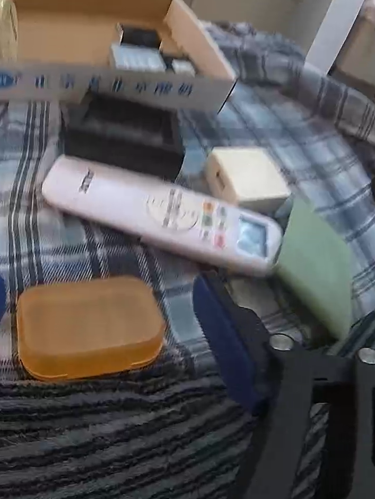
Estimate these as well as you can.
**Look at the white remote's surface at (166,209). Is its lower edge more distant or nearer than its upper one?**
Nearer

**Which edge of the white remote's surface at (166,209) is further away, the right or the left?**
Right

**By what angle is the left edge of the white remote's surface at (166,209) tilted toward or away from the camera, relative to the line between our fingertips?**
Toward by 7°

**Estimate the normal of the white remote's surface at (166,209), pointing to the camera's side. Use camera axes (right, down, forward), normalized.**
(0.35, -0.46, -0.82)

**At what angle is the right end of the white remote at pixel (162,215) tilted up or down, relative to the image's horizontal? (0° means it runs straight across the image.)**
Down by 19°

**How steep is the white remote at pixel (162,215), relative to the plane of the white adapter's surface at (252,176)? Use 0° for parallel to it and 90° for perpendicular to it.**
1°

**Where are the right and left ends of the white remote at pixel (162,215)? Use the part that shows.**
(278,255) and (46,174)

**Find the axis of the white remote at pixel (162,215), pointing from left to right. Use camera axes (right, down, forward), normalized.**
(0.92, 0.32, 0.22)

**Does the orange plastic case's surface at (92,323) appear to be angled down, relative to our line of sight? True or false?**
False

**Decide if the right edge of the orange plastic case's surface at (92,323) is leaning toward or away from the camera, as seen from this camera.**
Away

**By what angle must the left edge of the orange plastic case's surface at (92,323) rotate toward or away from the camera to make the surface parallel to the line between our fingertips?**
Turn it away from the camera by 8°

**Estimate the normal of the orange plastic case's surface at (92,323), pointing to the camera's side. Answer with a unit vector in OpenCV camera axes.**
(0.32, -0.66, -0.68)

